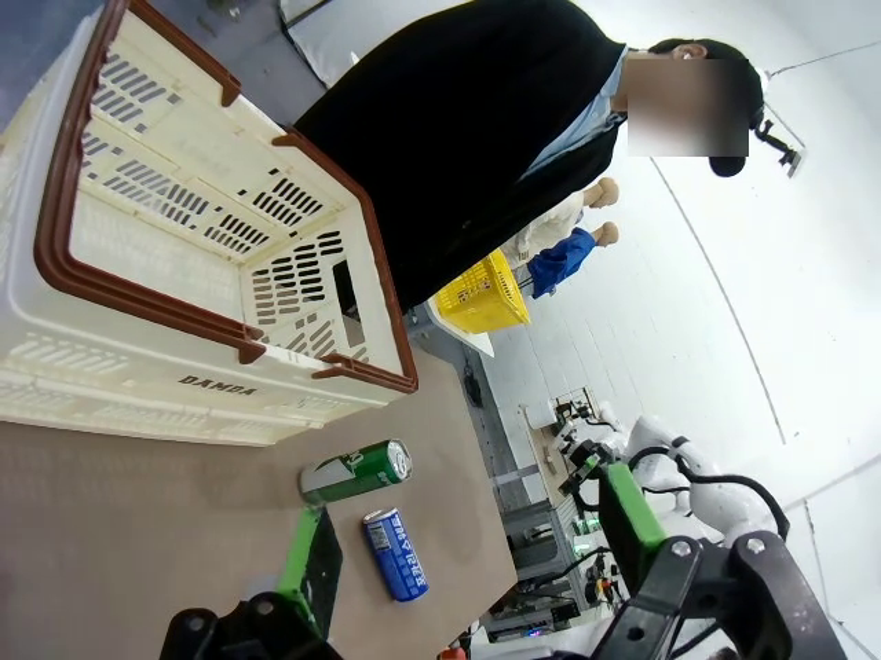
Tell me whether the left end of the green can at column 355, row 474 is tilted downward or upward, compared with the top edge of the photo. Downward.
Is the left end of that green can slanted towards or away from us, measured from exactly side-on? Away from us.
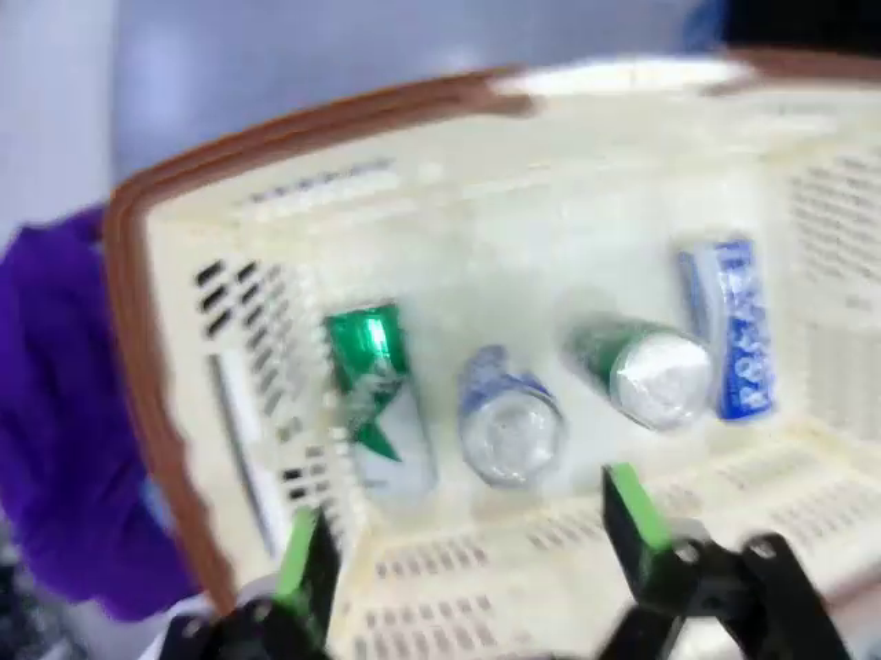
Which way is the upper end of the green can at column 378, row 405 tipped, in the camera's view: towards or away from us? Towards us.
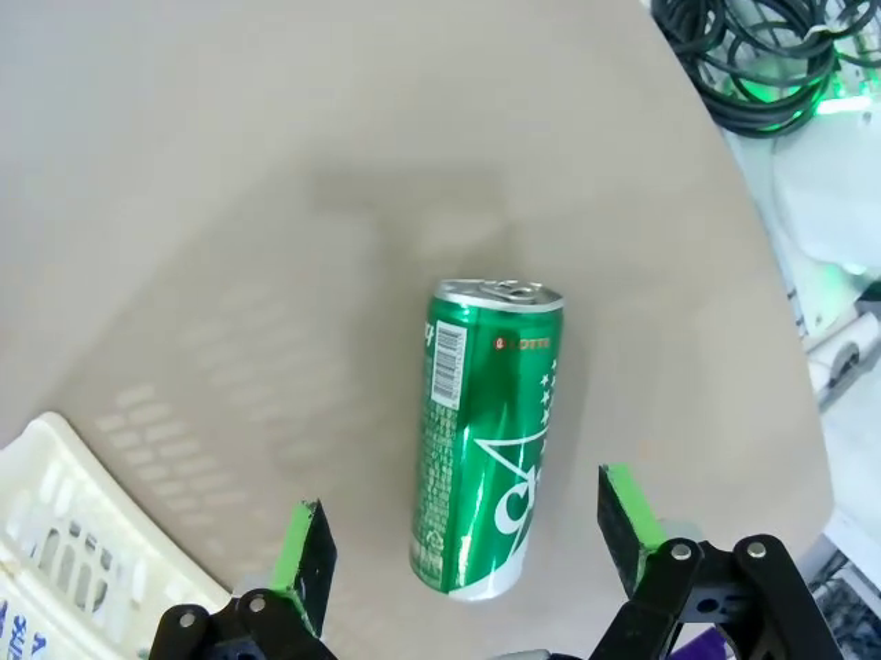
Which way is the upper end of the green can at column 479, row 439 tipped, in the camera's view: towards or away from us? Towards us.
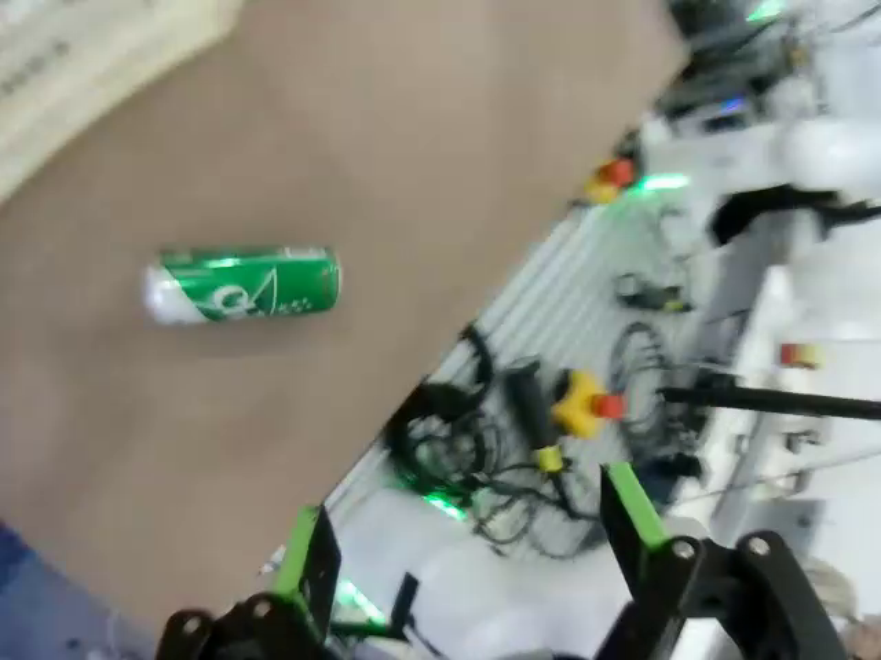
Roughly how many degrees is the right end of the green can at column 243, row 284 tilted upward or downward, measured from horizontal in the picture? 3° upward.
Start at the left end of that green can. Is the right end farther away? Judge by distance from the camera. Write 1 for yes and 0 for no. 1
